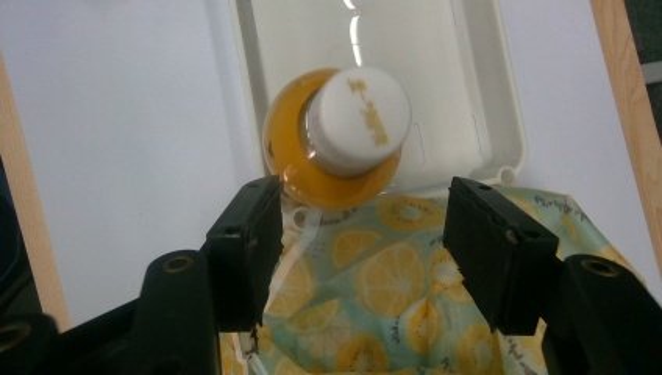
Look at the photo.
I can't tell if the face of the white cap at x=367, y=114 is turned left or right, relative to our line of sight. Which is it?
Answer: Right.
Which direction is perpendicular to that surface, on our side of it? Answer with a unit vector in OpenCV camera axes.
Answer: (0.14, -0.02, -0.99)
